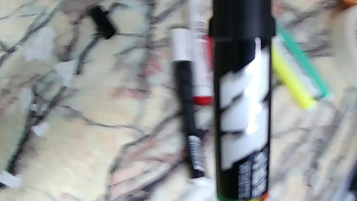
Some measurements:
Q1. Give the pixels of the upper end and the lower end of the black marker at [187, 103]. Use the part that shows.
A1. [178, 27] and [199, 177]

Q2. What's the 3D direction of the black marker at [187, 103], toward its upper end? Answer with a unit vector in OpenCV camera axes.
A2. x=-0.13, y=-0.98, z=0.13

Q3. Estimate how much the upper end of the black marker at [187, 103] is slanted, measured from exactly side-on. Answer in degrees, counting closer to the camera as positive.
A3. -7

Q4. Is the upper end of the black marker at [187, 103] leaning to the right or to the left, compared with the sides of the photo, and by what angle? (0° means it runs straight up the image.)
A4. 8 degrees left

